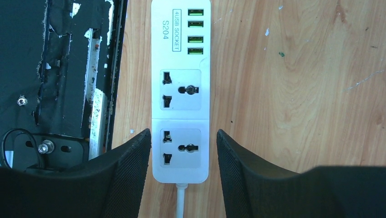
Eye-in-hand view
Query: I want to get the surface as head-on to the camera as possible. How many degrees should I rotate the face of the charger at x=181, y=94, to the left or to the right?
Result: turn it right by 4°
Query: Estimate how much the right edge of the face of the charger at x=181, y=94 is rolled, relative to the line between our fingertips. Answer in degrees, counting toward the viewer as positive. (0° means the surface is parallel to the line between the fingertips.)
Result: 1
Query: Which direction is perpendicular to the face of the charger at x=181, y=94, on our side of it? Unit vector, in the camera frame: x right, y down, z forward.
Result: [-0.01, 0.08, -1.00]
